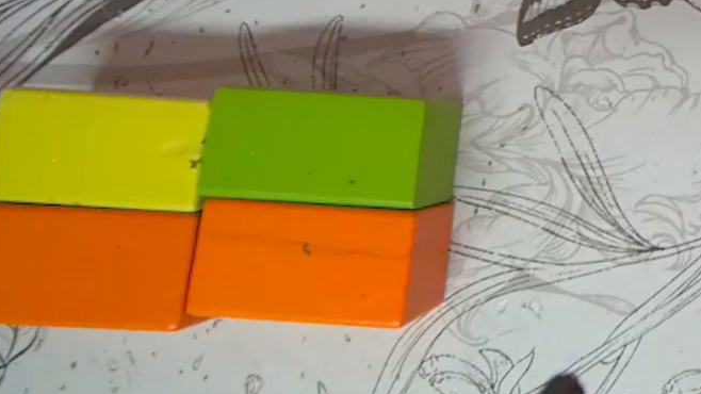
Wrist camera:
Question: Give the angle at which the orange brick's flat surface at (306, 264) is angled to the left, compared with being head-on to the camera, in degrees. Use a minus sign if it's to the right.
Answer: 29

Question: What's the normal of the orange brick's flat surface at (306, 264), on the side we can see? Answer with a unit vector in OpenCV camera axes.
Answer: (-0.45, 0.04, -0.89)

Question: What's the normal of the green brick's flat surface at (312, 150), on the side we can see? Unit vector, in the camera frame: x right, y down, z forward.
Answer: (-0.45, 0.04, -0.89)

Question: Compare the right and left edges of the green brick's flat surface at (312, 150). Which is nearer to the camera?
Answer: the right edge

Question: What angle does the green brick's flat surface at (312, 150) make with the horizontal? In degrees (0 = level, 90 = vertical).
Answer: 0°

